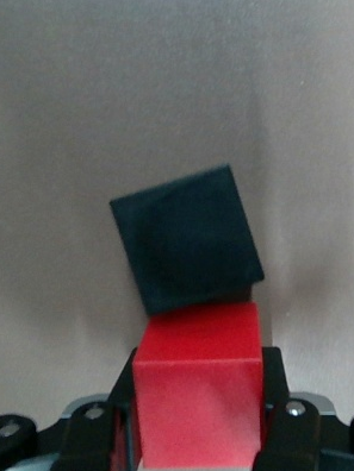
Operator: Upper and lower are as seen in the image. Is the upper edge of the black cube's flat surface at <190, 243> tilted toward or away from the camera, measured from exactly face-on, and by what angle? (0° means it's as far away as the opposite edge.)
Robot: 5° toward
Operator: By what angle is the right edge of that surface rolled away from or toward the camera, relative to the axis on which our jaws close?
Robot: 3° away
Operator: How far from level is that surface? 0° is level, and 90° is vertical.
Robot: 4°
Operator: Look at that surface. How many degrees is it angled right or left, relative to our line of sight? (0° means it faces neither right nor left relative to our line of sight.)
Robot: 2° left
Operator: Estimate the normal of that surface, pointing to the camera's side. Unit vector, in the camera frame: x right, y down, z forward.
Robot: x=-0.07, y=0.07, z=-1.00
